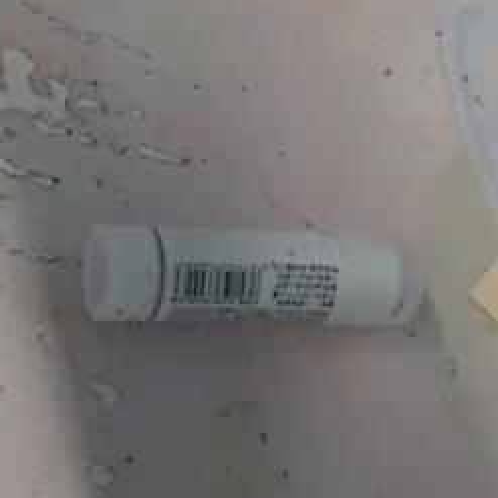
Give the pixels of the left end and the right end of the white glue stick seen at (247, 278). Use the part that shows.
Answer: (83, 274) and (419, 282)
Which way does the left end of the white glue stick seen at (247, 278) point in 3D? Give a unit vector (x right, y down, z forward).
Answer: x=-0.91, y=-0.03, z=-0.41
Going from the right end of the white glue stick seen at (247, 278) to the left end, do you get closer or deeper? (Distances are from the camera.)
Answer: Closer
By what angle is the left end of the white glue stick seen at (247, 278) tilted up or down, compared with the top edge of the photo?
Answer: 1° up
